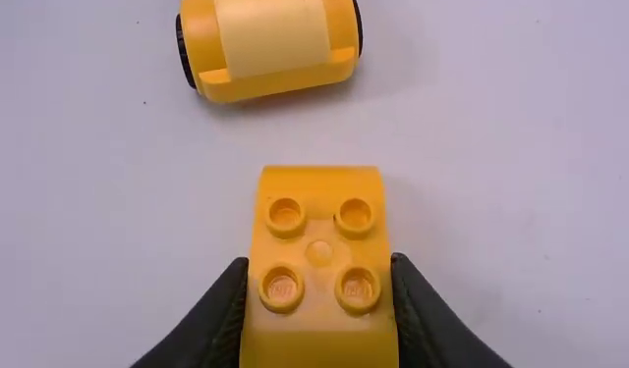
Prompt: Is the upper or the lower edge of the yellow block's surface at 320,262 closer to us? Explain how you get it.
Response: Normal (right, down, forward): (-0.02, -0.48, -0.88)
Result: Lower

